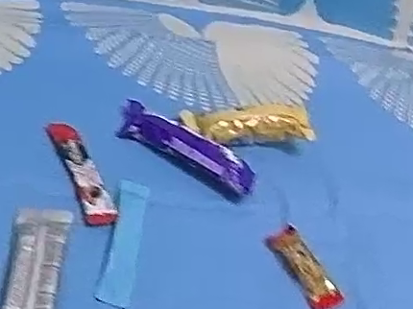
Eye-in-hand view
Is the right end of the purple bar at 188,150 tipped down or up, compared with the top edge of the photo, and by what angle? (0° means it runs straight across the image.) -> down by 30°
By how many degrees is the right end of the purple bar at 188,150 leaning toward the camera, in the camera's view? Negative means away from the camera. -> 8
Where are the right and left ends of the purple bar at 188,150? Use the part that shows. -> 253,189 and 120,113
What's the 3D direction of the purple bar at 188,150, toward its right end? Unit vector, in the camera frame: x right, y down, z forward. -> (0.89, 0.45, -0.11)
